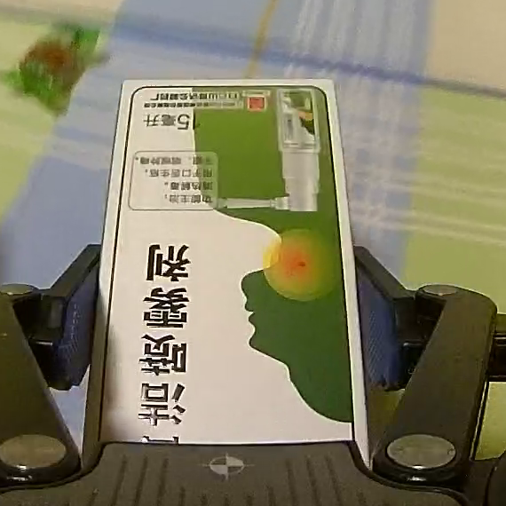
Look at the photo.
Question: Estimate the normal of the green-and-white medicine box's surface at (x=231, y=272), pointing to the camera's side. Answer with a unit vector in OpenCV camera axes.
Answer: (0.03, -0.45, -0.89)

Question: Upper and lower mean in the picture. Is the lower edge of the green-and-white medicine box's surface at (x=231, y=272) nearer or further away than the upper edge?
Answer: Nearer

